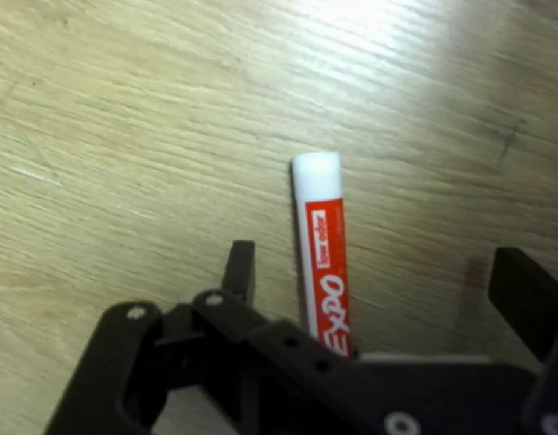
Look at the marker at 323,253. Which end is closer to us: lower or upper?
Upper
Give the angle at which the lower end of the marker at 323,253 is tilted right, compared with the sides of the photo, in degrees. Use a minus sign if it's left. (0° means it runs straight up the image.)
5
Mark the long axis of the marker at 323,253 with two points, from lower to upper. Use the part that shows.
332,357 and 315,153
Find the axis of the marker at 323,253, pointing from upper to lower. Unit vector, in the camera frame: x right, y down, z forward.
(0.09, 0.99, 0.08)
